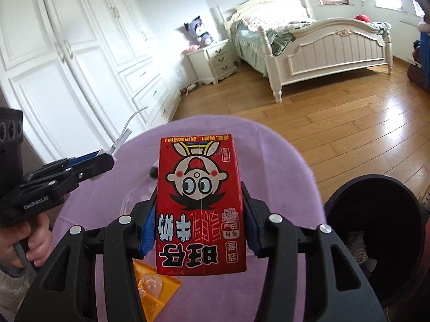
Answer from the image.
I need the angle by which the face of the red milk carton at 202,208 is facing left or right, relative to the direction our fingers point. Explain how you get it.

Normal (right, down, forward): x=0.04, y=-0.39, z=-0.92
Fingers: x=-0.08, y=-0.35, z=0.93
Result: 3° left.

